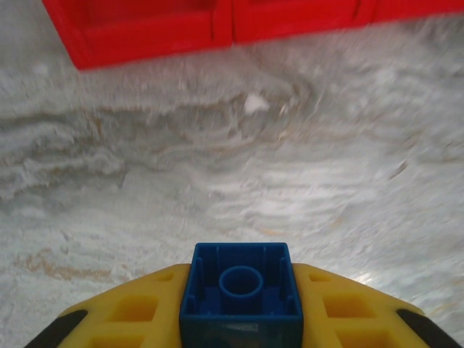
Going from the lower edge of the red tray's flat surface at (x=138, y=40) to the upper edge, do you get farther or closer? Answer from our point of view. closer
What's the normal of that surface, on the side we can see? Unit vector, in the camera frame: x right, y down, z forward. (0.27, 0.67, -0.70)
